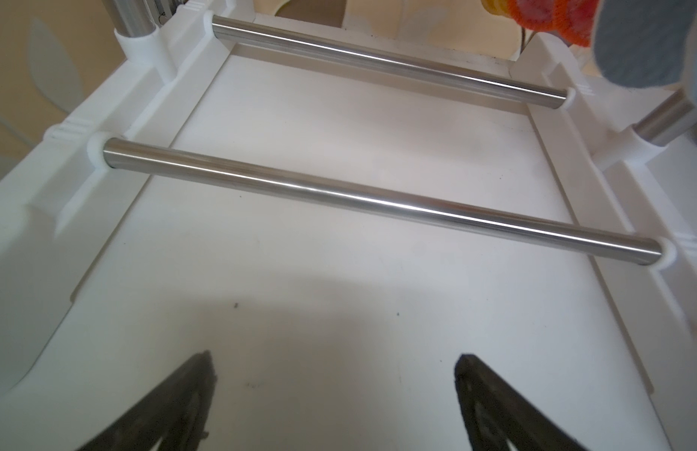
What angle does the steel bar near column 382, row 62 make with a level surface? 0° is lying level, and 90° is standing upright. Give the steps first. Ends: right column 564, row 102; left column 212, row 24
Axis, left to right (right, down, forward): (0.98, 0.18, 0.09)
Up: (0.16, -0.51, -0.84)
Result: 1°.
